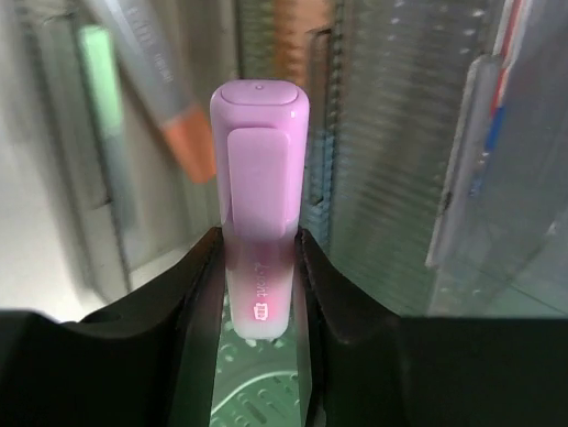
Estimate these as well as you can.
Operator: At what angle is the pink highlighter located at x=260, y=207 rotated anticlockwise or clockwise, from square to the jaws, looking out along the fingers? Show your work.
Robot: Ends: upper x=261, y=80; lower x=259, y=338
Axis, lower to upper (right, down, forward): (0.04, -0.77, -0.64)
Fingers: (0.00, -0.81, 0.59)
Result: clockwise by 2°
